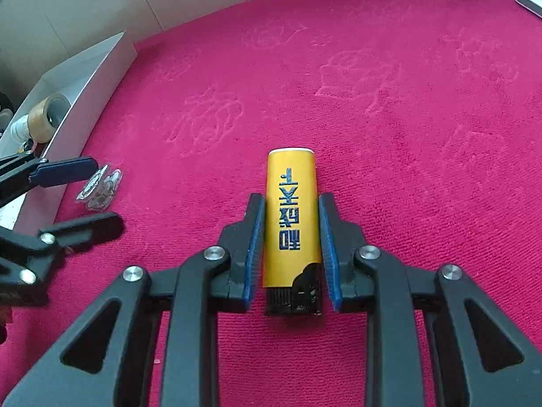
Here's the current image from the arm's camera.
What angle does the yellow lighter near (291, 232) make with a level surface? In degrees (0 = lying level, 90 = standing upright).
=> 5 deg.
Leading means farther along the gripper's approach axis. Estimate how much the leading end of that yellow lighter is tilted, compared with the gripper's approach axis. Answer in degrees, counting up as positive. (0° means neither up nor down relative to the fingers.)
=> 40
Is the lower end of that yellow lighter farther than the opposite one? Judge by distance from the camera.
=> No.
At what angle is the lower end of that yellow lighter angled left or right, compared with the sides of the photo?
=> Right by 1 deg.
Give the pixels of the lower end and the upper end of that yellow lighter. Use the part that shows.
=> (292, 315) and (290, 148)
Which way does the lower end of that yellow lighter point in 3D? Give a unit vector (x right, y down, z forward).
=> x=-0.03, y=0.94, z=-0.34
